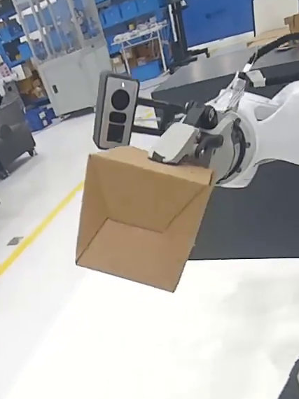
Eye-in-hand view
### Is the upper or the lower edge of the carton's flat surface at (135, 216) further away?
lower

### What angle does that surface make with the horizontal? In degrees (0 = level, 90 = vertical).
78°

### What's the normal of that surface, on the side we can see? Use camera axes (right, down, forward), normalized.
x=-0.08, y=0.21, z=-0.97

